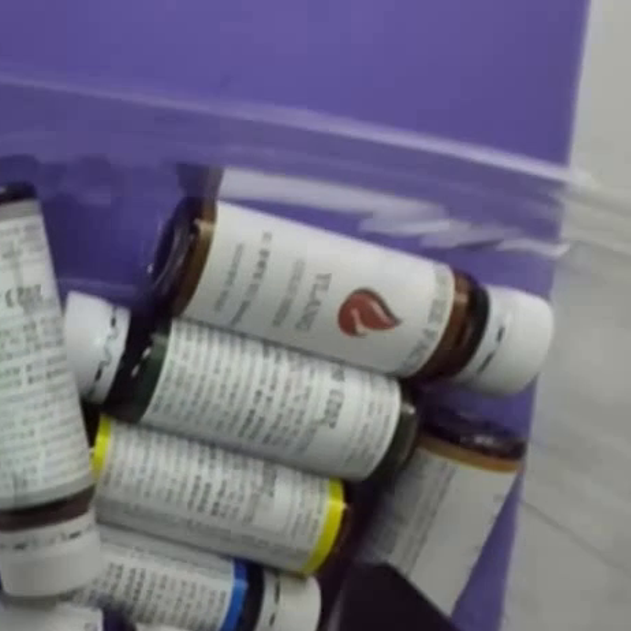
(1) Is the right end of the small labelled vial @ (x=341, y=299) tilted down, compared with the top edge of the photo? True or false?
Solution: True.
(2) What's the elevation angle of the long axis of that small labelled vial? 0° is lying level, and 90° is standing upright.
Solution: 0 degrees.
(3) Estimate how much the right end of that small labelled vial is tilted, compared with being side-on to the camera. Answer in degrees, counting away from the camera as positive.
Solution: 21
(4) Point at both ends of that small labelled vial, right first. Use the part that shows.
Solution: (x=544, y=360) and (x=158, y=245)
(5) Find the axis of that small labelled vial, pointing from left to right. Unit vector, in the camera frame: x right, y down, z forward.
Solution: (0.90, 0.30, 0.33)
